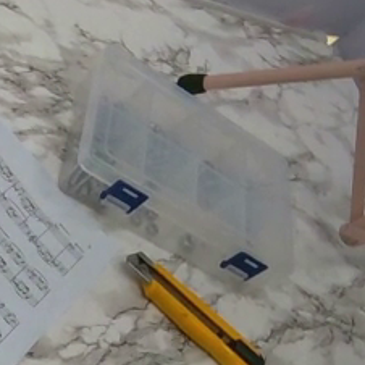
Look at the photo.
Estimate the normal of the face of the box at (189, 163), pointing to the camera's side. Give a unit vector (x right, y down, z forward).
(0.66, -0.55, -0.52)
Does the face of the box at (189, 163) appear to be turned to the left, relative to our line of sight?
nope
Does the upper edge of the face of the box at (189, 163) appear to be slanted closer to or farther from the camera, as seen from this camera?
farther
